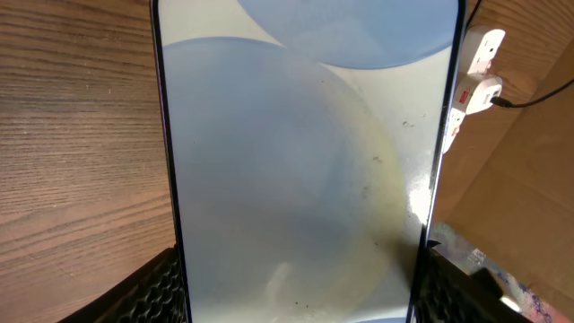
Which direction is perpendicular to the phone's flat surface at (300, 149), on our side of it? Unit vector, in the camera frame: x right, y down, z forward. (0.01, 0.29, -0.96)
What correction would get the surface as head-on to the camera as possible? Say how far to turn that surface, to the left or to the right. Turn it 3° left.
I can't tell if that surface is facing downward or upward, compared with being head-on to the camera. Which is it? Down.
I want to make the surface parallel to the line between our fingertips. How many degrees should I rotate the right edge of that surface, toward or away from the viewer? Turn it 1° toward the viewer.
